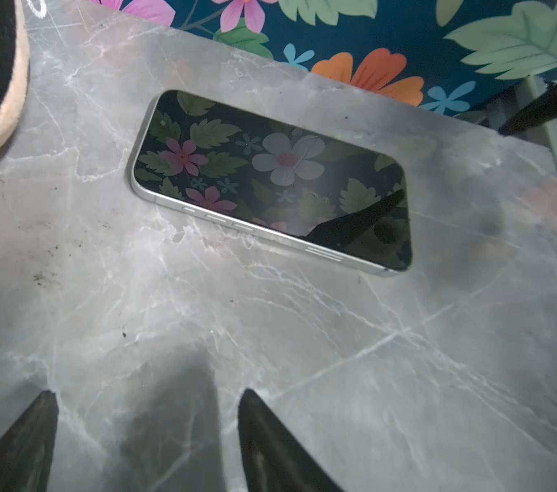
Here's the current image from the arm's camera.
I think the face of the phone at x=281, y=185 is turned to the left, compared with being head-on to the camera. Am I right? nope
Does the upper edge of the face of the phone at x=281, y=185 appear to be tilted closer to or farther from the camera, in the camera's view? farther
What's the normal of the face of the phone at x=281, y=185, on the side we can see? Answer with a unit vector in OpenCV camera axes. x=0.46, y=-0.36, z=-0.81
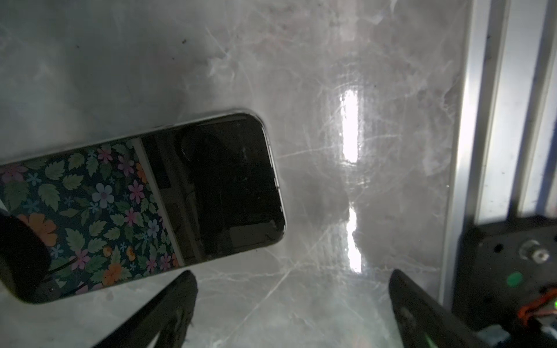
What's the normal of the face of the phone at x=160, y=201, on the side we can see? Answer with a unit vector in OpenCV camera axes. x=0.06, y=0.34, z=-0.94
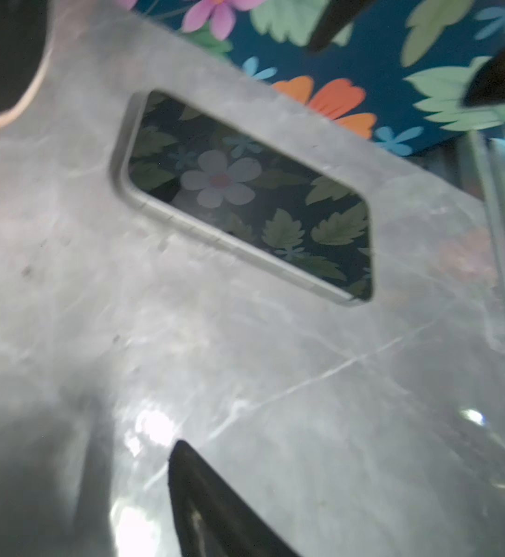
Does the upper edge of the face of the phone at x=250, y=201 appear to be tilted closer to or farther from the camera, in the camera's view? farther
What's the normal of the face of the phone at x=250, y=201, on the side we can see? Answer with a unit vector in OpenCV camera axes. x=0.68, y=-0.28, z=-0.68
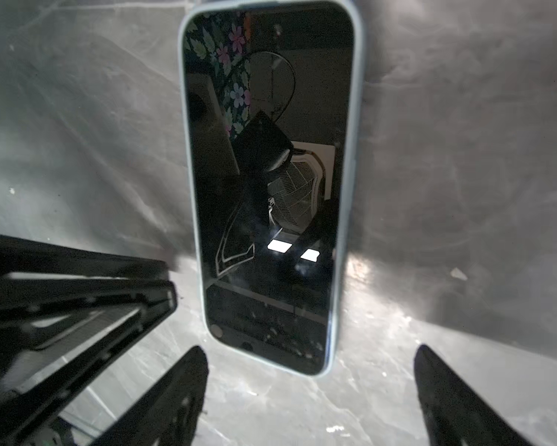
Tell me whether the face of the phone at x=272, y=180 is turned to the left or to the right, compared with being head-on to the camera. left
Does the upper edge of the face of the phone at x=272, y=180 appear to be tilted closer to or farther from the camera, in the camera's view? closer
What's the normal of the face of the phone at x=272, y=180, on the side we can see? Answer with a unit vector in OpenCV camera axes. x=-0.39, y=0.30, z=-0.87
